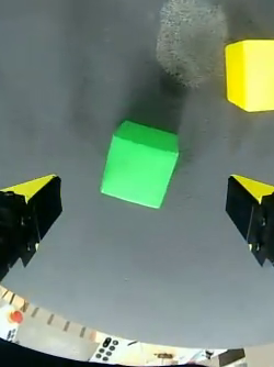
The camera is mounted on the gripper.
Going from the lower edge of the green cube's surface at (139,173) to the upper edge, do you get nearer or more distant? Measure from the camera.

Nearer.

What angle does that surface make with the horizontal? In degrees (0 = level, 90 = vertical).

2°.

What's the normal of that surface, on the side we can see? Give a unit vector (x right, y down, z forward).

(-0.10, 0.47, -0.88)

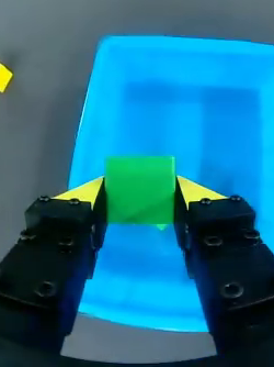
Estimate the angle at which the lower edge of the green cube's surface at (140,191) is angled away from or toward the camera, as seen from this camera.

11° away.

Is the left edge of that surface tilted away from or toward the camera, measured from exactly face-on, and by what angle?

5° away.

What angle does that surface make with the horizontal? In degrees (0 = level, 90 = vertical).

11°.

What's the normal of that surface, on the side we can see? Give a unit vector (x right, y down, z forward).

(-0.09, 0.16, -0.98)

